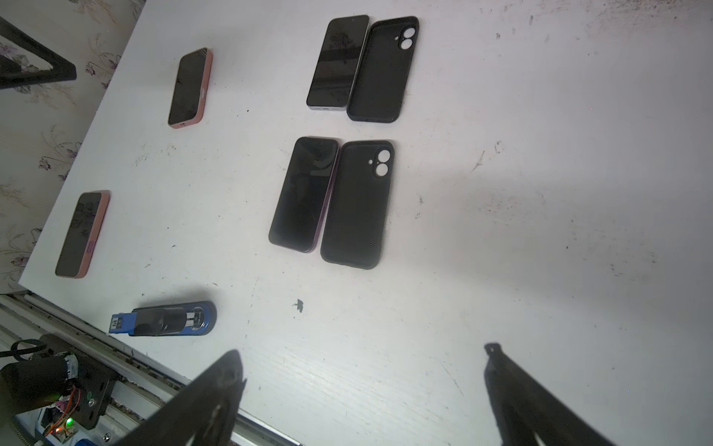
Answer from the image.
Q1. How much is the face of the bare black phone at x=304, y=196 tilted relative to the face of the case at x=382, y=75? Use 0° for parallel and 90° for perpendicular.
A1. 2°

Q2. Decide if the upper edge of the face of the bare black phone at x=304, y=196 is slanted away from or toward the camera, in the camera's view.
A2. away

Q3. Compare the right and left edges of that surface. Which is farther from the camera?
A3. left

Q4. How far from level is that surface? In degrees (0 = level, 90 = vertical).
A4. 1°

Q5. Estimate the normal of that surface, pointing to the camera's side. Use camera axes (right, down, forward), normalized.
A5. [-0.32, -0.23, -0.92]

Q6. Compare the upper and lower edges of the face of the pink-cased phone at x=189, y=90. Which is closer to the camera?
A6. lower

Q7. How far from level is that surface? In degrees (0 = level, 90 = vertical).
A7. 1°

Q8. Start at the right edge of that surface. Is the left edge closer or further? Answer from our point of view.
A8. further

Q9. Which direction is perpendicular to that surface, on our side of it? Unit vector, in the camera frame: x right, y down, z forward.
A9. [-0.31, -0.23, -0.92]

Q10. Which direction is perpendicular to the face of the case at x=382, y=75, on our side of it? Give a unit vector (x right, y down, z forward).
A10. [-0.31, -0.26, -0.91]

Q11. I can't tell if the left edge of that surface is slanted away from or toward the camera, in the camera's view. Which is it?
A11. away

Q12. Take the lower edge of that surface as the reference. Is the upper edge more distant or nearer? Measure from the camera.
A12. more distant

